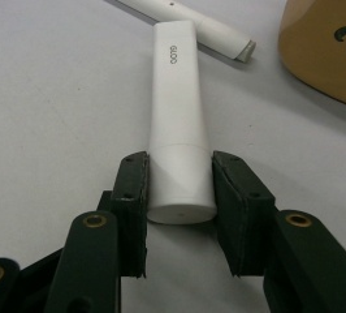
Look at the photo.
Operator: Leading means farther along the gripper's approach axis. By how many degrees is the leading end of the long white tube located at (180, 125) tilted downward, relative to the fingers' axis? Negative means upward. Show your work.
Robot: Ends: upper (180, 21); lower (179, 223)
Axis, lower to upper (right, down, forward): x=0.01, y=-0.86, z=0.51
Fingers: x=-0.06, y=-0.31, z=0.95
Result: -42
